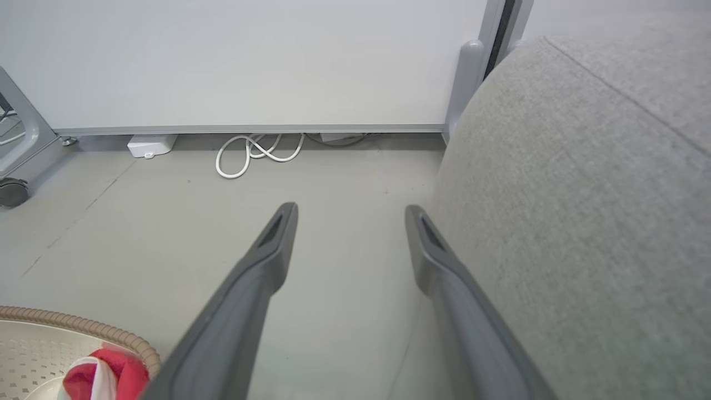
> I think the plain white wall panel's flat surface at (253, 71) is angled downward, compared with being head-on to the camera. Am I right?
yes
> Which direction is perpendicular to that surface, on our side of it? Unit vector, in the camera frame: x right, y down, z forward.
x=-0.04, y=0.72, z=-0.69
